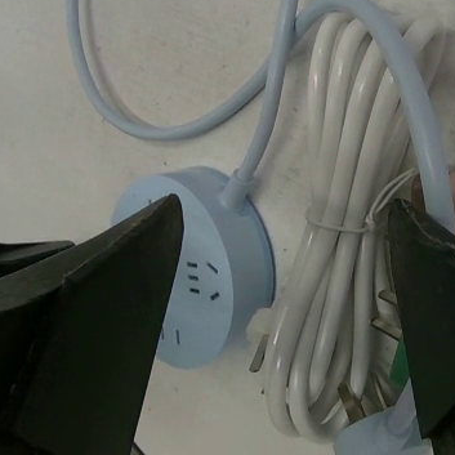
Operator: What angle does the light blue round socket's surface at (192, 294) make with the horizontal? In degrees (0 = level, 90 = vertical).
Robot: 1 deg
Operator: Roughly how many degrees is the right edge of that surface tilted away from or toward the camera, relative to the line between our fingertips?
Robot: toward by 36 deg
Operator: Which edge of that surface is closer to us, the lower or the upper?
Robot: upper
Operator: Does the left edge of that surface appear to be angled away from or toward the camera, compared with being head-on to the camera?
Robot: away
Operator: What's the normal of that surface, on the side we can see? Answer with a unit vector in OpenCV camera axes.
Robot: x=-0.71, y=0.20, z=-0.68
